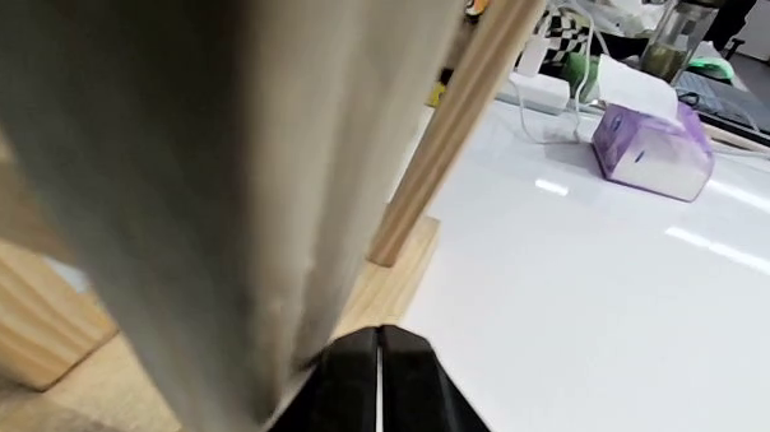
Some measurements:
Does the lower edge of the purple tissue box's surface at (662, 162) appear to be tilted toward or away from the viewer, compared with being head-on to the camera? Away from the viewer
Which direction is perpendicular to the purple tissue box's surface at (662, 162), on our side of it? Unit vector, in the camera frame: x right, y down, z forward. x=-0.22, y=0.38, z=-0.90
